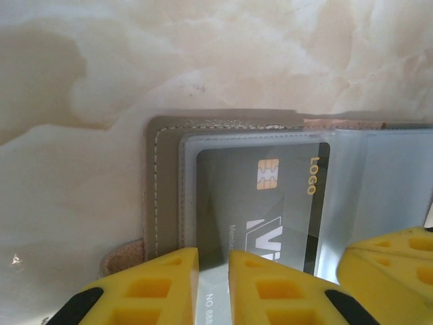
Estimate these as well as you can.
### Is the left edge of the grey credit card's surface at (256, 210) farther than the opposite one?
No.

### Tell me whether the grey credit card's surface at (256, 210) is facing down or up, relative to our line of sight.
Down.

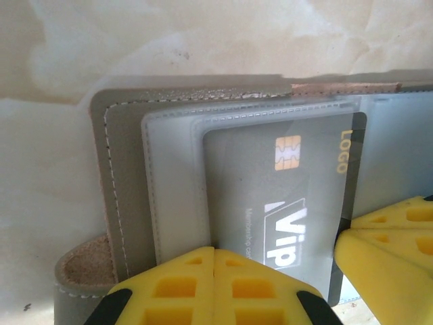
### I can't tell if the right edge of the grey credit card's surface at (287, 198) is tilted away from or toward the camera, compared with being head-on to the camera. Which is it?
Away.

